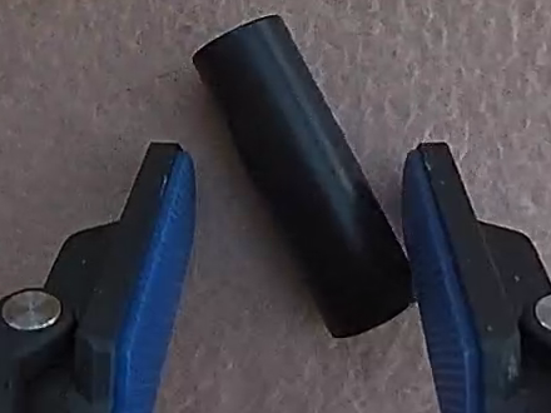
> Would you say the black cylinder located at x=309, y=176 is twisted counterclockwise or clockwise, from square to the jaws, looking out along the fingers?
CCW
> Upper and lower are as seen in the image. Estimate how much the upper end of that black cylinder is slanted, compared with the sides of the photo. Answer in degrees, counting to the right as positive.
-27
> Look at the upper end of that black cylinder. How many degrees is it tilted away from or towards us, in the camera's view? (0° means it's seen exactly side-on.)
Towards by 6°
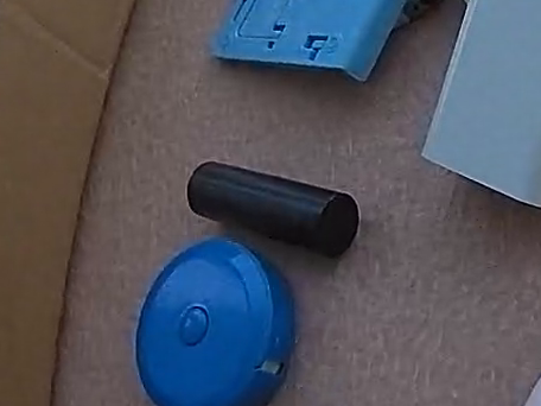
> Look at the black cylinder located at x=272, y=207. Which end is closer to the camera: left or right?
Right
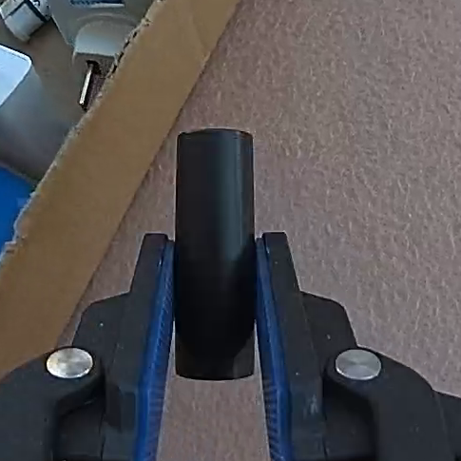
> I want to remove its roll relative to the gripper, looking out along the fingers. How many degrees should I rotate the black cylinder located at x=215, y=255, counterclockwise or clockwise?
0°
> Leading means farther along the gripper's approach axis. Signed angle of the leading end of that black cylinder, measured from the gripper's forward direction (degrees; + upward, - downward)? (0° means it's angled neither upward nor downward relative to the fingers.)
63
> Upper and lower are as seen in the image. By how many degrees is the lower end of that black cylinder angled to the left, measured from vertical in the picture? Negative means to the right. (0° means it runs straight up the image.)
0
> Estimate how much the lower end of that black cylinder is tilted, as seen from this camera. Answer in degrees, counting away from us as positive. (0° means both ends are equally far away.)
3
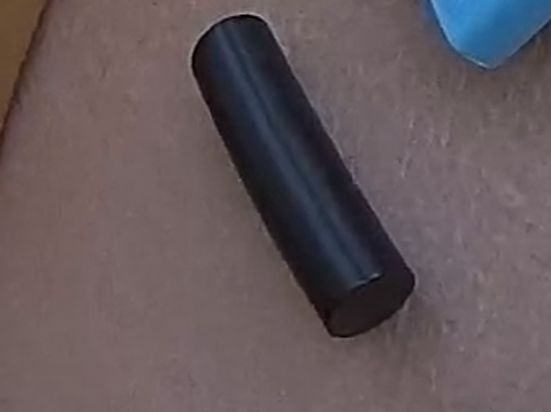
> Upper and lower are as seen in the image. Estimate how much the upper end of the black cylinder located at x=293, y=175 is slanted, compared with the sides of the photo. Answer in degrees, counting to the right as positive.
-28
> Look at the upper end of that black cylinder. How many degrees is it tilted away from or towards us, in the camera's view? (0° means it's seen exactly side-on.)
Away by 29°
